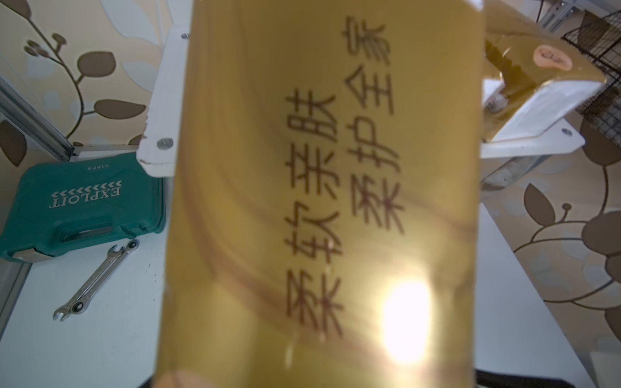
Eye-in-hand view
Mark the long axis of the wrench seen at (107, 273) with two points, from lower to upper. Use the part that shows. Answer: (72, 313) and (136, 239)
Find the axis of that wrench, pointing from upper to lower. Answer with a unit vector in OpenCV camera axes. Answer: [-0.37, 0.76, -0.53]
